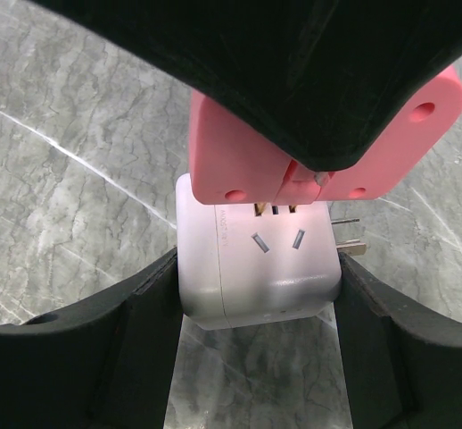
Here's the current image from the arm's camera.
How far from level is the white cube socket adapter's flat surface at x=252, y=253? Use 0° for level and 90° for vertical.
2°
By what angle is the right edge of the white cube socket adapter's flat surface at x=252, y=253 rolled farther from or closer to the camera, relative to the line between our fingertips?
4° farther from the camera
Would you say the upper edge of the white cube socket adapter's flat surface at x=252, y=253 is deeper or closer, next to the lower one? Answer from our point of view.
Deeper
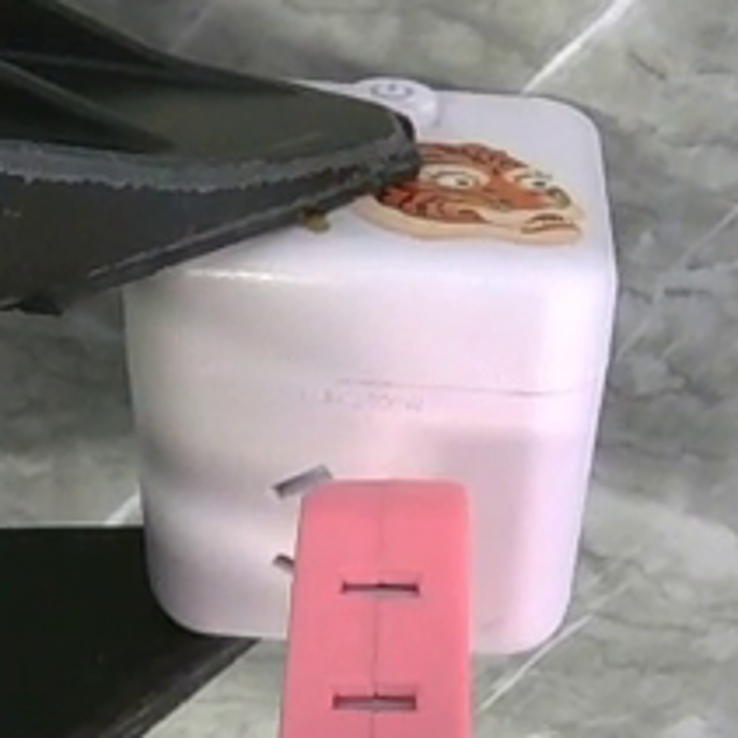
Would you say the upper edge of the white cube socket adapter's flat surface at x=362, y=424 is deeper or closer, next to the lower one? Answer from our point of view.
Closer
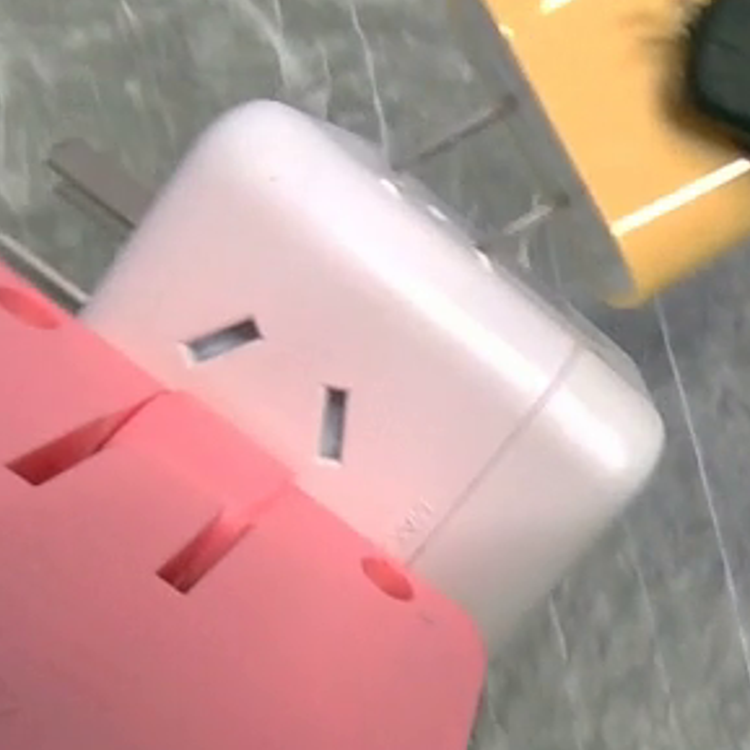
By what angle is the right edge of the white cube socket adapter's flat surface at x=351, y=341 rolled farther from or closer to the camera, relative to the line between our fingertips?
2° farther from the camera
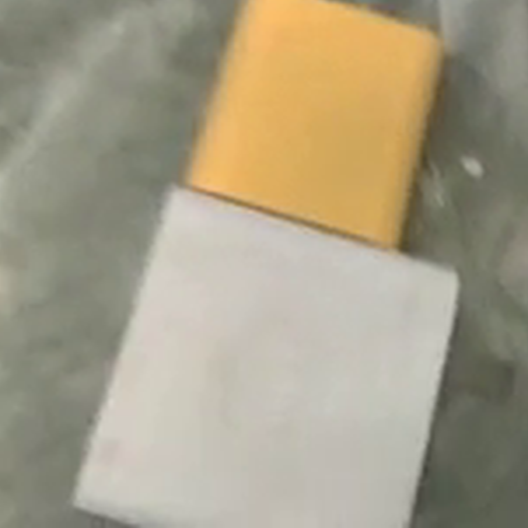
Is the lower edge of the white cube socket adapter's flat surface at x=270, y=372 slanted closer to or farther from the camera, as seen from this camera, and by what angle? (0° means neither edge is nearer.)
1° closer to the camera
